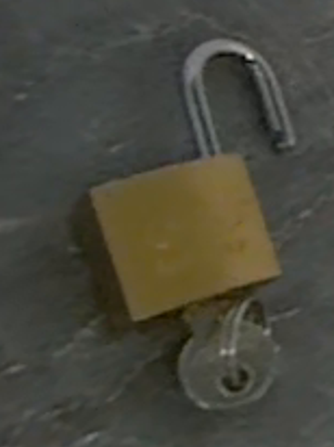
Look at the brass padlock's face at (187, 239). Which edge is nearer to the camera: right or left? Left
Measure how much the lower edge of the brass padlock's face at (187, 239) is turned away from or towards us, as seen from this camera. 18 degrees towards
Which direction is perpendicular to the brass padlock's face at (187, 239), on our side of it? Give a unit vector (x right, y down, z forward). x=0.36, y=-0.30, z=-0.88
